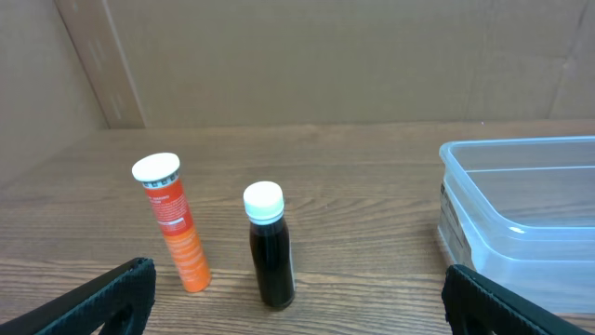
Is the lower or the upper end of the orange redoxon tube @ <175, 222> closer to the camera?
Upper.
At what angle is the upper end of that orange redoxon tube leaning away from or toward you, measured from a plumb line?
Toward by 2°.
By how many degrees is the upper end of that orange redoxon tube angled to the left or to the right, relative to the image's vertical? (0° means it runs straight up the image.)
Left by 22°.
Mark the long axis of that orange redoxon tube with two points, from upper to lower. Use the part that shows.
<149, 155> and <202, 289>
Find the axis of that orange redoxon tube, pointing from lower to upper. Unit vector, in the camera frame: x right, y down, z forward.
[-0.07, -0.84, -0.54]
